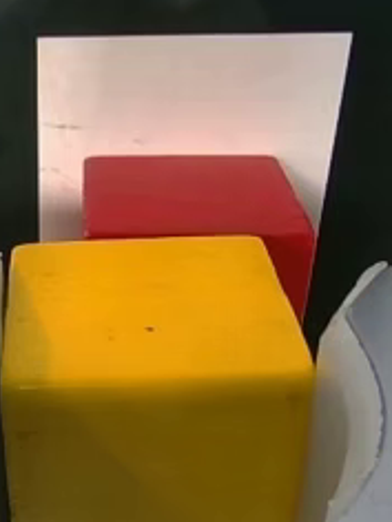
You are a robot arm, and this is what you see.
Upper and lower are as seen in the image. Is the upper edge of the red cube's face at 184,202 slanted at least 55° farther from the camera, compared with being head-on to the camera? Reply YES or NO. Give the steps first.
Normal (right, down, forward): x=0.07, y=-0.89, z=-0.45
Result: YES
